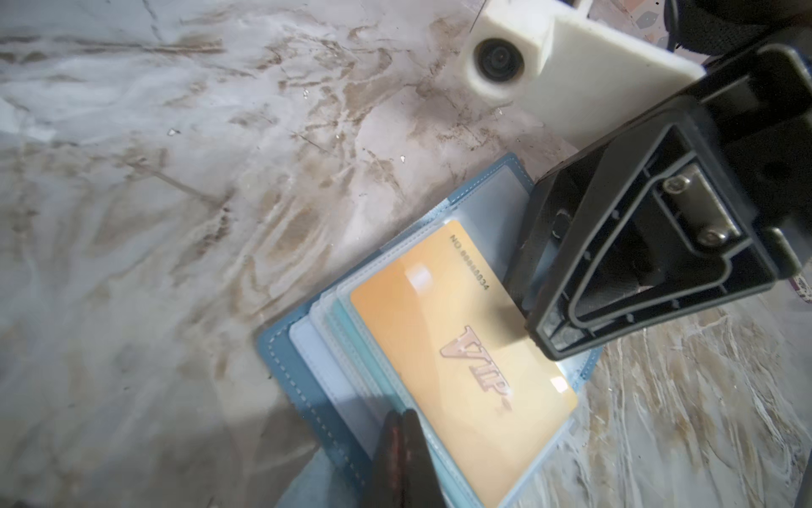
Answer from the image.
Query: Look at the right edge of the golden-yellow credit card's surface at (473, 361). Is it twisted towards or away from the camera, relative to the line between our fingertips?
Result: away
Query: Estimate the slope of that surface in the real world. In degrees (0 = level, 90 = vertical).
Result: 9°
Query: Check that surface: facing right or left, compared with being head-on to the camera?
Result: right
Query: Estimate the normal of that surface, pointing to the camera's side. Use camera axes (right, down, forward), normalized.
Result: (0.29, -0.32, -0.90)
